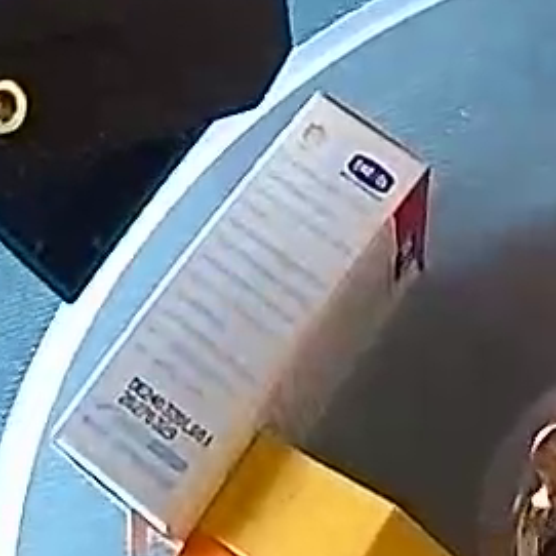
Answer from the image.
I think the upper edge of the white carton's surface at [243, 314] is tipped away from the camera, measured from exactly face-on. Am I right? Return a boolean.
True

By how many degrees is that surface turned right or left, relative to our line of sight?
8 deg left.

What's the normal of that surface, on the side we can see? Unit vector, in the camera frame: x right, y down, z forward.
(-0.10, -0.36, -0.93)

